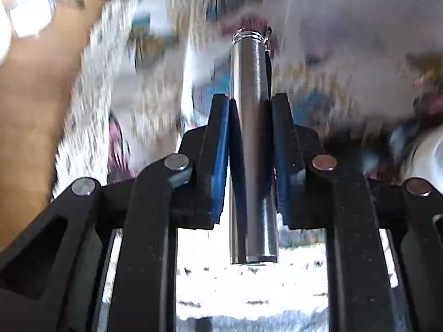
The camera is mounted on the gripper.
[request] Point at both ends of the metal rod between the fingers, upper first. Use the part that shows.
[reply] [251, 30] and [253, 263]
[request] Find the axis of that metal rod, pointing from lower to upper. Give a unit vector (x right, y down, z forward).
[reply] x=0.05, y=-0.89, z=0.45
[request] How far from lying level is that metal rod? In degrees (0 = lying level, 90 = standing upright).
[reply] 2°.
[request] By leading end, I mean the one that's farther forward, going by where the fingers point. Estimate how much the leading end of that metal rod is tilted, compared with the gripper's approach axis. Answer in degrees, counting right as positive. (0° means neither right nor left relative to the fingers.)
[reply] 0
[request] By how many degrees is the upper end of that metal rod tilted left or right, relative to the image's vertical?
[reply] Left by 1°.
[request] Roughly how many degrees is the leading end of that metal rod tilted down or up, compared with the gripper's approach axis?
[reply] Up by 22°.
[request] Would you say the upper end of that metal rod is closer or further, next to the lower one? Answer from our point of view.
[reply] Further.
